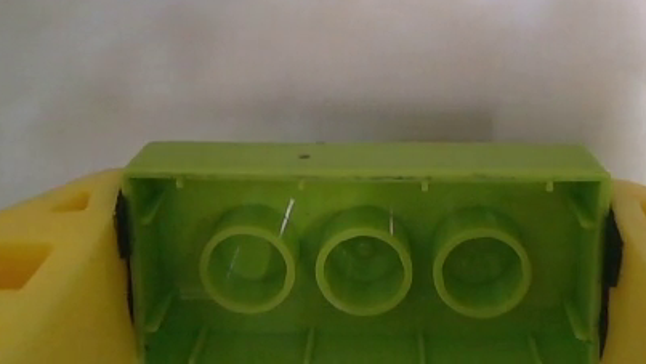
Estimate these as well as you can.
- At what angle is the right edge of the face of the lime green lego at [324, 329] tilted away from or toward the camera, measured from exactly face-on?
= toward by 7 degrees
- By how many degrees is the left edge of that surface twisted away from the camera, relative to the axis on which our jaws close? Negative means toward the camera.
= 2
